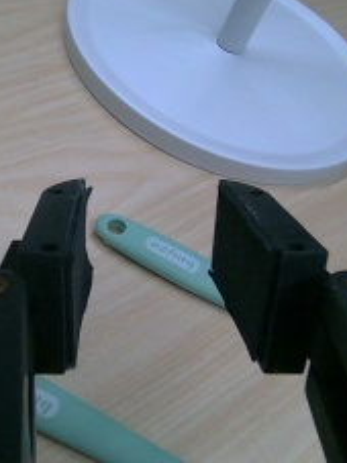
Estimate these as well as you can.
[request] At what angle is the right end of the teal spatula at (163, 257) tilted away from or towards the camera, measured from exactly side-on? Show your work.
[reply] Ends: right (230, 297); left (97, 218)
Axis, left to right (right, down, forward): (0.86, 0.51, 0.03)
Result: 3 degrees away.
